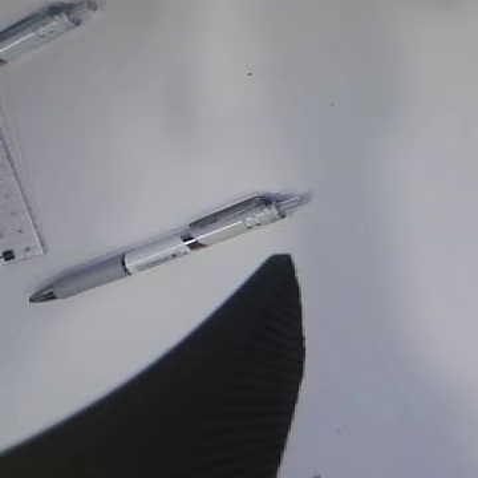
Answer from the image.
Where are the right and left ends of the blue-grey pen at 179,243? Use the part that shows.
305,194 and 30,301
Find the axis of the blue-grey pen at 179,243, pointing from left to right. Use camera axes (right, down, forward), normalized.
[0.89, -0.34, -0.32]
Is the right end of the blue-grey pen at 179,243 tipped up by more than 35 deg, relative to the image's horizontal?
Nope
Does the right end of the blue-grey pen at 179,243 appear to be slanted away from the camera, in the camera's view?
Nope
